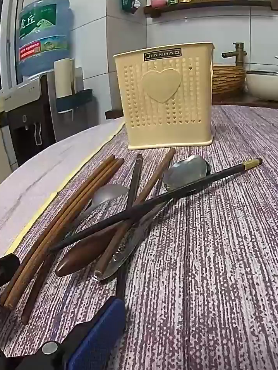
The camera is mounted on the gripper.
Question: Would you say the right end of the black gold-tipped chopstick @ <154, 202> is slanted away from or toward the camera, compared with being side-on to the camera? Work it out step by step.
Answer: Ends: right <262, 161>; left <50, 250>
Axis, left to right (right, down, forward): [0.83, -0.29, 0.47]
Result: Away from the camera

